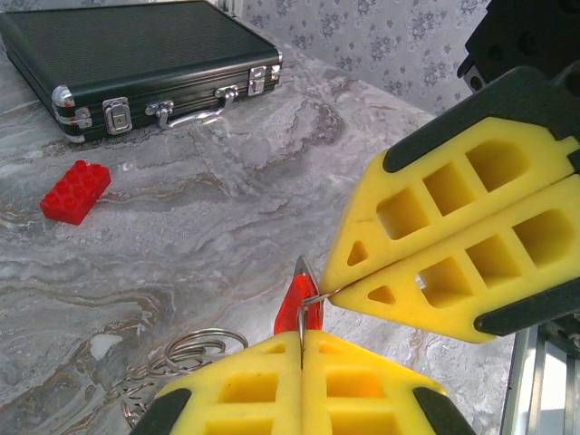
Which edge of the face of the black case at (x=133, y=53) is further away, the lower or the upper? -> Upper.
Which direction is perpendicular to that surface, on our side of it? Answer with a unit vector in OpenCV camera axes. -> x=0.20, y=-0.65, z=-0.73
